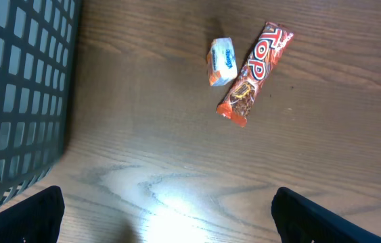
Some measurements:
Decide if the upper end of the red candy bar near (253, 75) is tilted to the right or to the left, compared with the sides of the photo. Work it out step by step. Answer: Ends: upper (283, 26); lower (227, 118)
Result: To the right
